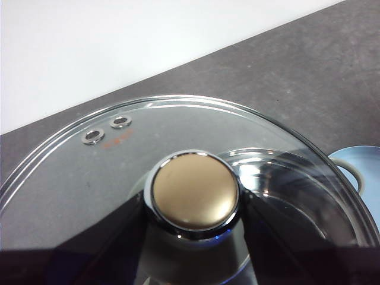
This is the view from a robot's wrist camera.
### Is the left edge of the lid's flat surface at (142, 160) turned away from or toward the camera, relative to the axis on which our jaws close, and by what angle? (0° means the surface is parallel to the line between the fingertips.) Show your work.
Normal (right, down, forward): (0.00, -0.58, -0.81)
Line between the fingertips: (1.00, -0.01, -0.02)
Result: toward by 1°

